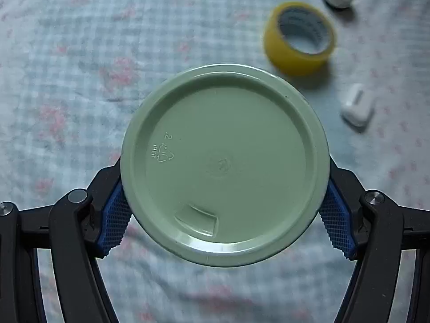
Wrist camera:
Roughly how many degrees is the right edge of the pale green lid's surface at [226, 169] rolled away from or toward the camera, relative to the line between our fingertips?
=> Toward by 1 degree
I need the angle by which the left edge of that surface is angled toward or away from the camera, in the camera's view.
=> 0 degrees
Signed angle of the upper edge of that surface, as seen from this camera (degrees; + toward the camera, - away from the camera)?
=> -1
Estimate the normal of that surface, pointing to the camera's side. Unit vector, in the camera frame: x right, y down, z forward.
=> (-0.04, -0.05, -1.00)
